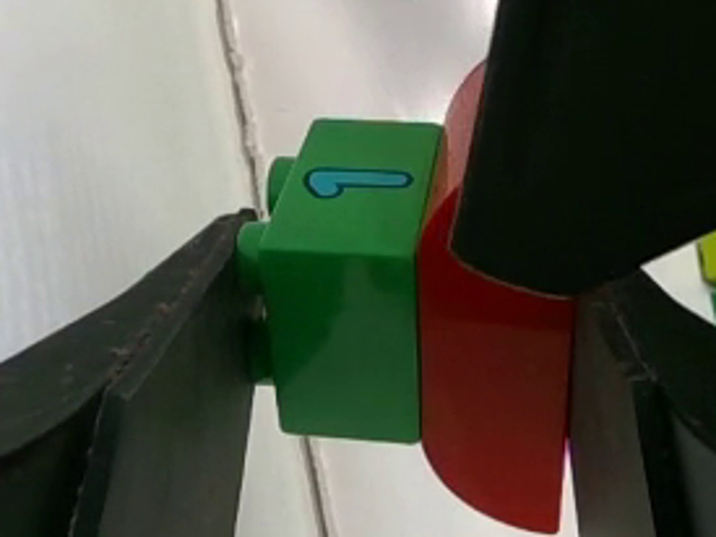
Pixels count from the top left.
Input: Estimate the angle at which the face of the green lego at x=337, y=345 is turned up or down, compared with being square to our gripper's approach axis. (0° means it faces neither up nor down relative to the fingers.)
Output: 19° up
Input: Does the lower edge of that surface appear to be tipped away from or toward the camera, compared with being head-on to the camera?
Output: Away from the camera
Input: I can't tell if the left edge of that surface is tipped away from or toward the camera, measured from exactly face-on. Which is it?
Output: Away from the camera
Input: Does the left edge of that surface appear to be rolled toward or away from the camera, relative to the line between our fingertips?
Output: Away from the camera
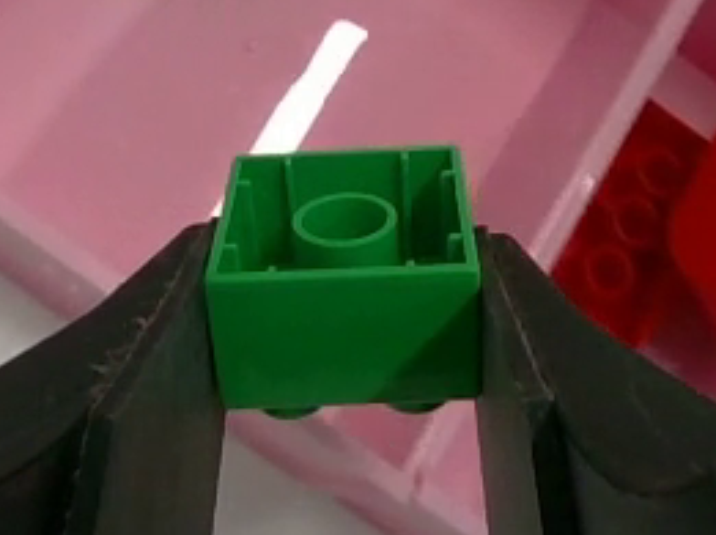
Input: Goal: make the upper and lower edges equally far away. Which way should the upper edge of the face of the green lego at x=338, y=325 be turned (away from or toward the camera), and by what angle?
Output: Turn it 35° away from the camera
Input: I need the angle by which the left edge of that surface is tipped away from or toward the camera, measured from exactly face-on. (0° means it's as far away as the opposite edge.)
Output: 2° away from the camera
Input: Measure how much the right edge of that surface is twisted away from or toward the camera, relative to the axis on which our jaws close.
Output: 0°
